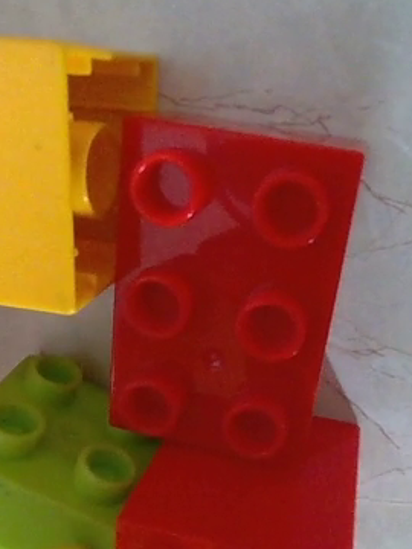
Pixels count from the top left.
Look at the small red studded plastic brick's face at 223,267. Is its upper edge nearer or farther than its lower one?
nearer

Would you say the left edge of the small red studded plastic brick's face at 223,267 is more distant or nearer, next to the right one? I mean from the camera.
more distant

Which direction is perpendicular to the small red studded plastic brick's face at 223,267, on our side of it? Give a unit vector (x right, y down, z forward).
x=-0.24, y=0.28, z=-0.93

